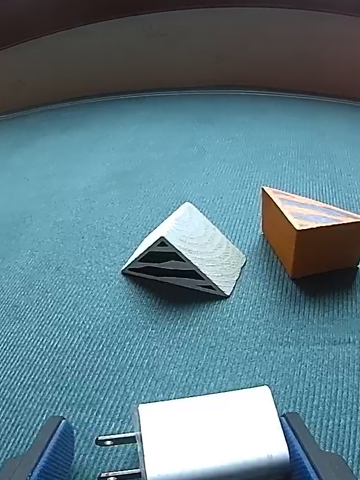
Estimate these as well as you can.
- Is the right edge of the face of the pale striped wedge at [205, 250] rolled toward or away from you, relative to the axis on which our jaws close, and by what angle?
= Away by 34 degrees
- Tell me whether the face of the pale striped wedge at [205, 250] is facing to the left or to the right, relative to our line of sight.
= Right
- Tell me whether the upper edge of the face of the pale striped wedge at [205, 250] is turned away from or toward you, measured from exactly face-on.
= Away
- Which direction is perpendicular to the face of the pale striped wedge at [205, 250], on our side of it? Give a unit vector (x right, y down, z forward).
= [0.57, -0.47, -0.68]
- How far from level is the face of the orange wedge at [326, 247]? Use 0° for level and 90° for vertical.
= 89 degrees
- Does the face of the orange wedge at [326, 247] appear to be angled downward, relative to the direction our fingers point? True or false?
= True
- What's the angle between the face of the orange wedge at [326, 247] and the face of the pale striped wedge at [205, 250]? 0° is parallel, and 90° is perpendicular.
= 68 degrees
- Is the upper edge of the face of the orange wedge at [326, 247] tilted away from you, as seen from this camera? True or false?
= False
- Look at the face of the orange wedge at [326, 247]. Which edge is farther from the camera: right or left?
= Right
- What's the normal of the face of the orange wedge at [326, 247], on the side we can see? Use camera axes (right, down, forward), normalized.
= [0.18, 0.57, -0.80]
